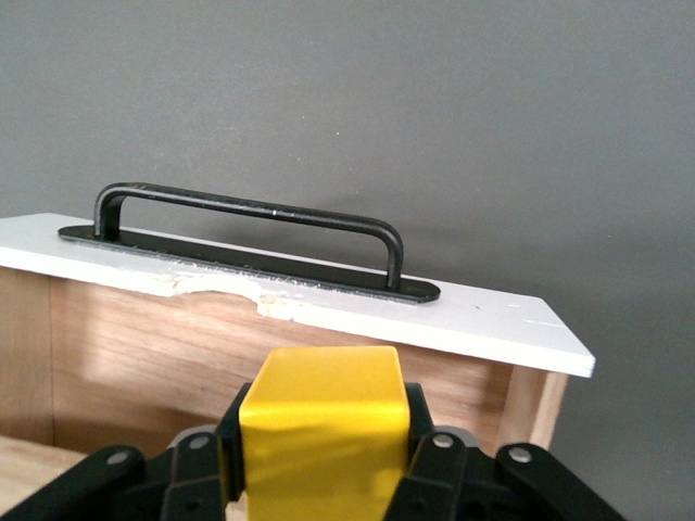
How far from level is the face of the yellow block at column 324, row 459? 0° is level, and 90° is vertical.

12 degrees.

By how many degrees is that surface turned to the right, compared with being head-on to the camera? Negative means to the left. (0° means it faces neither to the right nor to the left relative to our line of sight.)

1

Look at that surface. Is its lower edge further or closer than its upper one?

Further.

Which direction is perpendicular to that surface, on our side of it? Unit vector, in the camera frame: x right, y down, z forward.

x=0.06, y=0.20, z=-0.98

